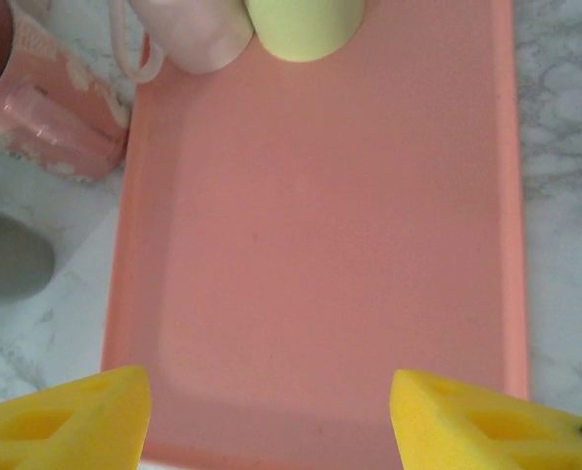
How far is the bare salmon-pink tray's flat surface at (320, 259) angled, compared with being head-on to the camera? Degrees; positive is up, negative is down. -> 7
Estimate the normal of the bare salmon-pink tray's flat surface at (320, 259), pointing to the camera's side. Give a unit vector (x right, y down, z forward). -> (-0.21, -0.18, -0.96)
